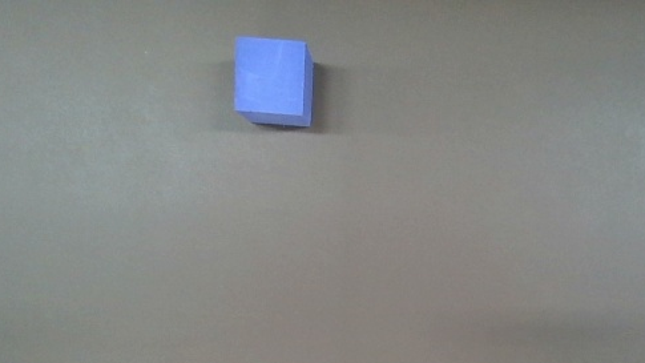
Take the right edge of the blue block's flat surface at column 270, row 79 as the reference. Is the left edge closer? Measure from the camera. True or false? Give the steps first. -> Normal (right, down, forward): (-0.08, -0.01, -1.00)
Result: false
